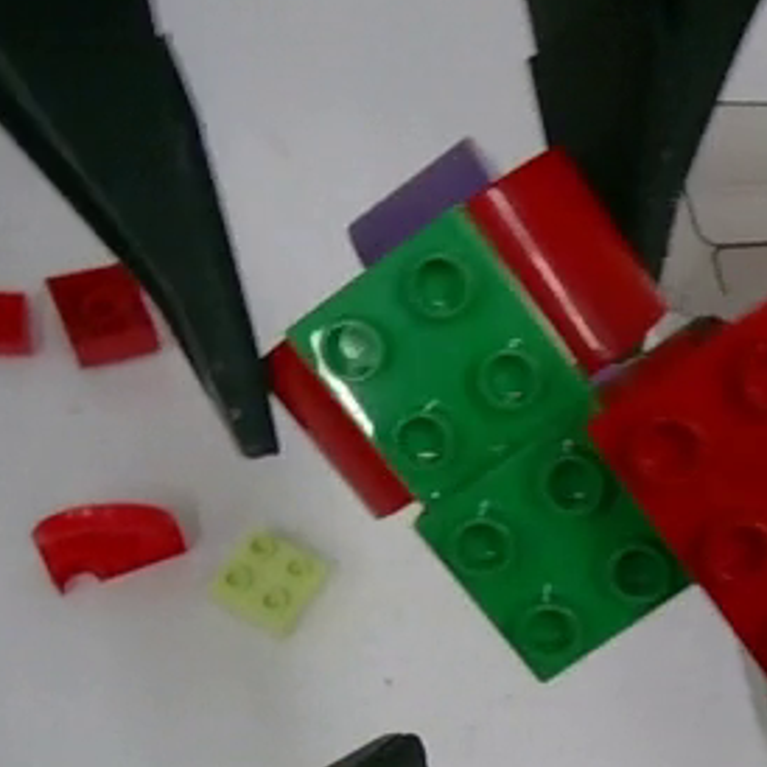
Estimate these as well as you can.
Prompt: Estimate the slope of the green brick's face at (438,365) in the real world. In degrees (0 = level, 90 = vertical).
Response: 32 degrees

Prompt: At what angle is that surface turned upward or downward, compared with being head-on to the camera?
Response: 0 degrees

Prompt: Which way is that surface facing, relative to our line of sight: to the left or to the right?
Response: left

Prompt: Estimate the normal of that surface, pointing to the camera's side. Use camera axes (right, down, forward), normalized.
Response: x=-0.20, y=0.02, z=-0.98

